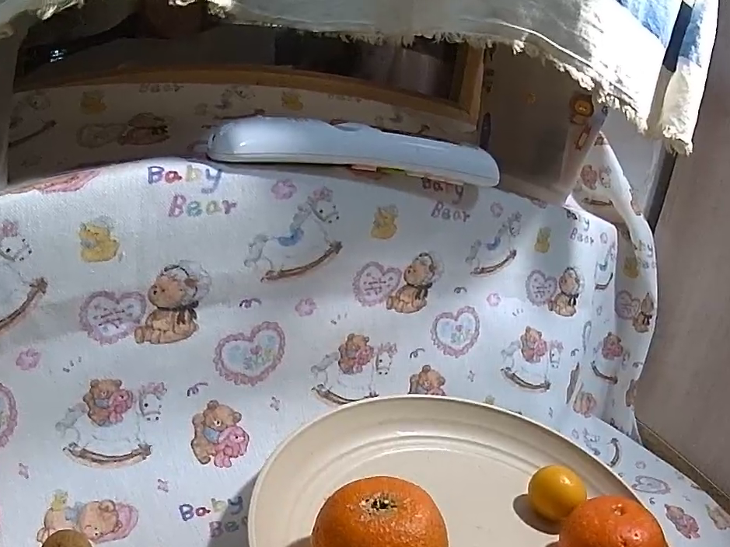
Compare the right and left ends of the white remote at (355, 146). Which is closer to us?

The left end

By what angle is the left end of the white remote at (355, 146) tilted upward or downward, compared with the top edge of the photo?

7 degrees upward

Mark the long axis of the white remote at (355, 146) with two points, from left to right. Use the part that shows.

(206, 140) and (501, 175)

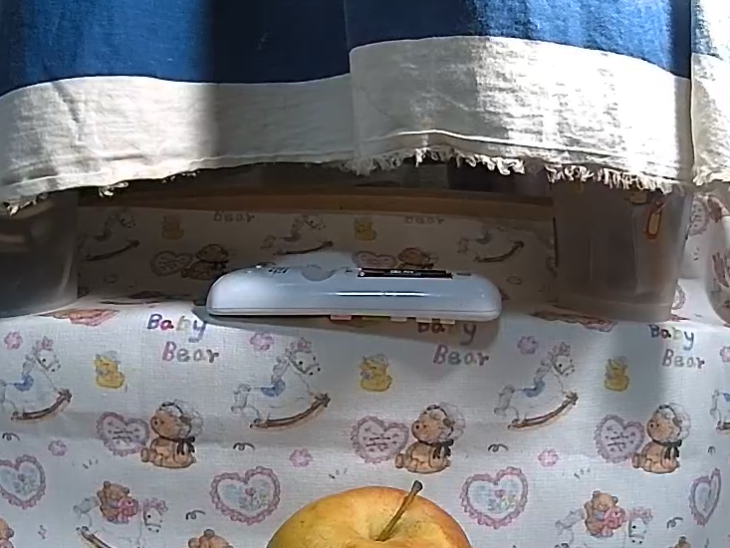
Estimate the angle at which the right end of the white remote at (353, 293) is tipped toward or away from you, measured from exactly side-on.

6 degrees toward me

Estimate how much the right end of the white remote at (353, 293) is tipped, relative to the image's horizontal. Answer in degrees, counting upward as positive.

-2

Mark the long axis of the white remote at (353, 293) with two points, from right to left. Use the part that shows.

(500, 299) and (206, 290)

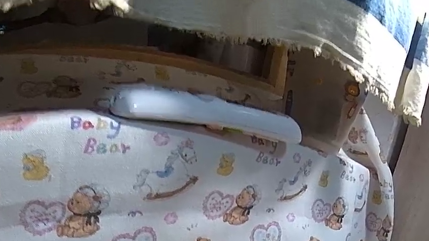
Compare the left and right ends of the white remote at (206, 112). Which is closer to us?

The left end

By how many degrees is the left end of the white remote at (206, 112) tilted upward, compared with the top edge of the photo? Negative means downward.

10

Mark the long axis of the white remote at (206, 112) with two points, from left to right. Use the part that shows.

(107, 101) and (302, 136)

